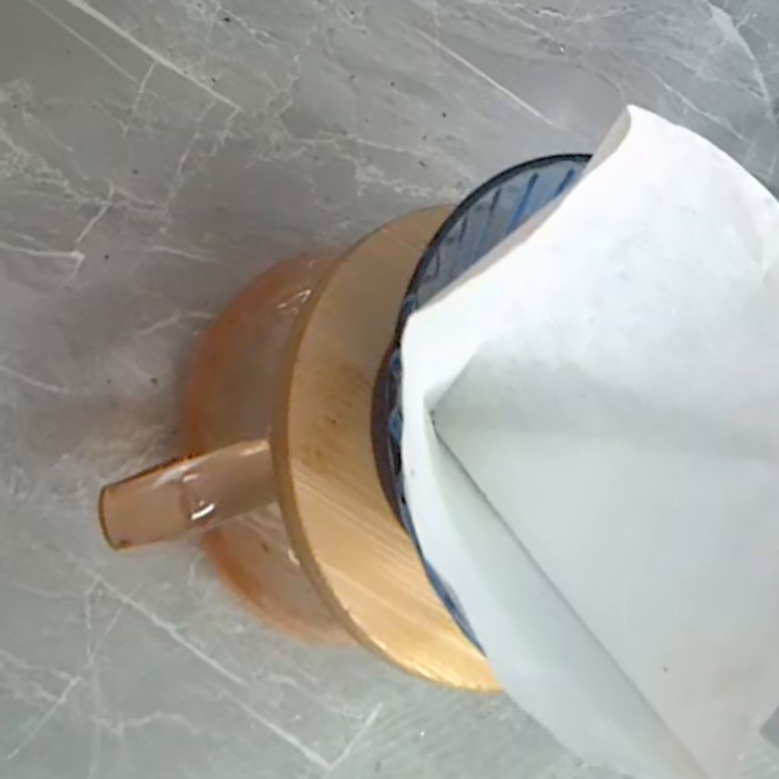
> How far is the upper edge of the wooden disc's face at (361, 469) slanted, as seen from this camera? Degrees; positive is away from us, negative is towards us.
3
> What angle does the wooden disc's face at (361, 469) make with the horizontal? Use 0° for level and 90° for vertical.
1°
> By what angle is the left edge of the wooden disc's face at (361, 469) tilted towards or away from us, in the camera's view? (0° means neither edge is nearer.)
towards by 21°
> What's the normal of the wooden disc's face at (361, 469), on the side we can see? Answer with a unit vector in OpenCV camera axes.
(0.38, -0.10, -0.92)
